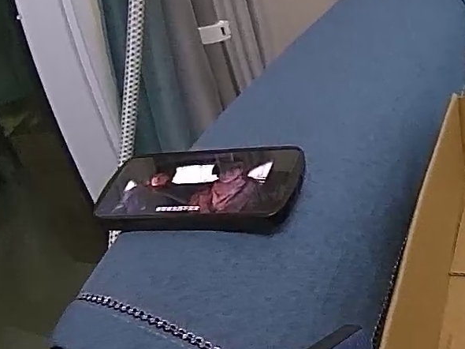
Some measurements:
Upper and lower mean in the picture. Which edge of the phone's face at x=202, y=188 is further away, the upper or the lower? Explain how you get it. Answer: Normal (right, down, forward): x=-0.27, y=-0.79, z=-0.55
Result: upper
